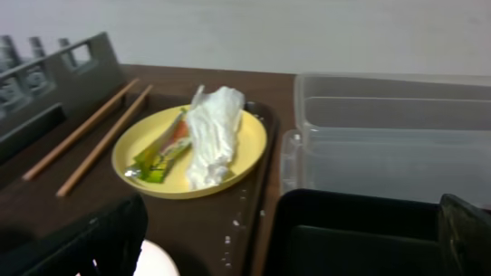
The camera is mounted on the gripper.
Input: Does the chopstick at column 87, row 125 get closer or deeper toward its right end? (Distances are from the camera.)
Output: Deeper
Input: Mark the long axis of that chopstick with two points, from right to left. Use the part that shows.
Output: column 137, row 78 and column 26, row 180
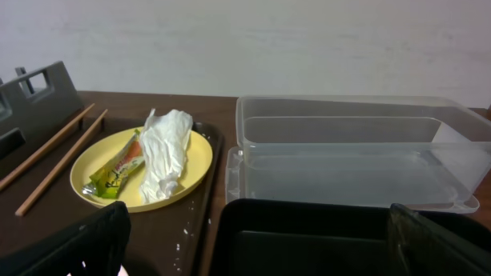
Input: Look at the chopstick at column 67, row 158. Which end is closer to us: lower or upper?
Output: The lower end
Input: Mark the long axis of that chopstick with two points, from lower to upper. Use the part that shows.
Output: column 17, row 215 and column 108, row 110
